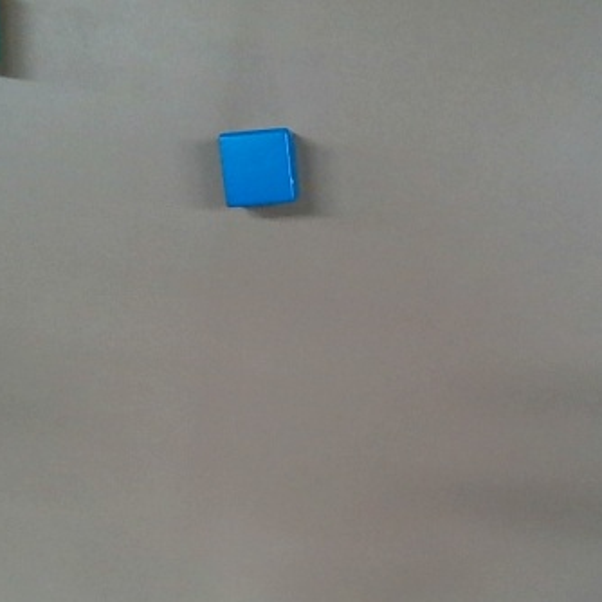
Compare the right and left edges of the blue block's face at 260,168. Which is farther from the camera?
the left edge
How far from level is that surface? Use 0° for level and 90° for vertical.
4°
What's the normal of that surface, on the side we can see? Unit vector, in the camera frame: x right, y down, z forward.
(-0.11, 0.22, -0.97)
